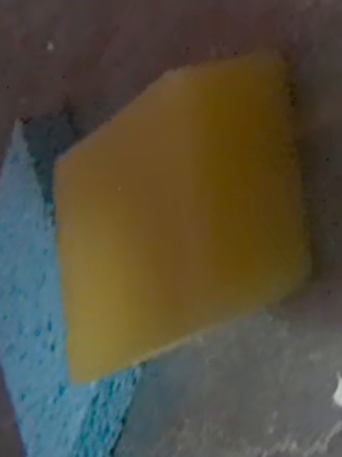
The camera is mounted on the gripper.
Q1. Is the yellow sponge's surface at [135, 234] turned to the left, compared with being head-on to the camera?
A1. yes

